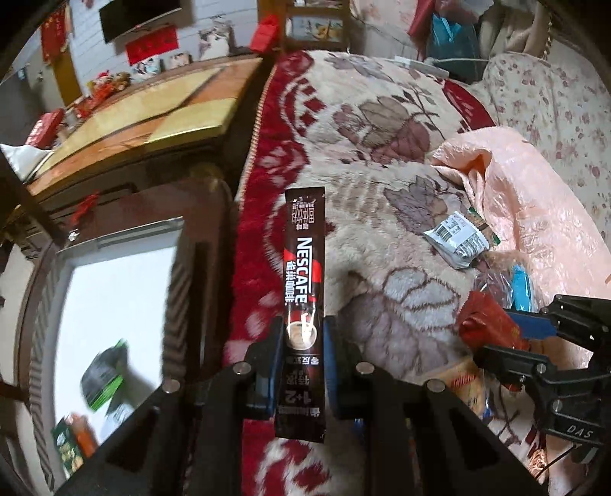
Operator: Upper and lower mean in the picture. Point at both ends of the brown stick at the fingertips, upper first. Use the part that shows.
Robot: [305, 186] and [298, 443]
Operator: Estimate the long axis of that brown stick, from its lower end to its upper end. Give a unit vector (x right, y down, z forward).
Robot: (0.02, -0.89, 0.46)
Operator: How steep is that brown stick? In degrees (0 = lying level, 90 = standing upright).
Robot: 7°
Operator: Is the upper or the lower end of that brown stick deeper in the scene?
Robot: upper
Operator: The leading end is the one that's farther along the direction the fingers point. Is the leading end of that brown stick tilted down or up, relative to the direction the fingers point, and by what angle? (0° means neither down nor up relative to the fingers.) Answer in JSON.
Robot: {"direction": "up", "degrees": 51}
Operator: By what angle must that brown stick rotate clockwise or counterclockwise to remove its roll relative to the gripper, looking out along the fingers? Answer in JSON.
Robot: {"turn": "counterclockwise", "degrees": 2}
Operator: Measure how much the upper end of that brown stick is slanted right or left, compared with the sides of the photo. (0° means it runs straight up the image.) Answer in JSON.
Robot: {"direction": "right", "degrees": 2}
